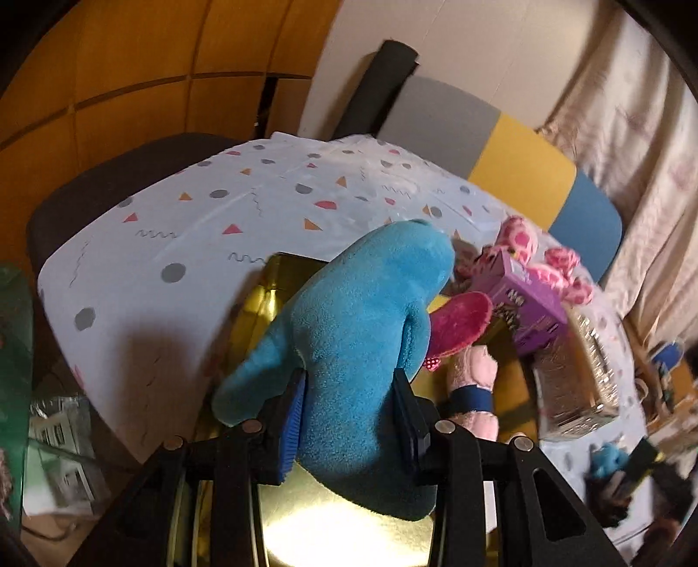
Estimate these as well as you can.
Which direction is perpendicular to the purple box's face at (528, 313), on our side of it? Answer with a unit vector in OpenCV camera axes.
[-0.37, 0.54, -0.76]

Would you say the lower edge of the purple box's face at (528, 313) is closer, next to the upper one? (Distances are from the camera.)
No.

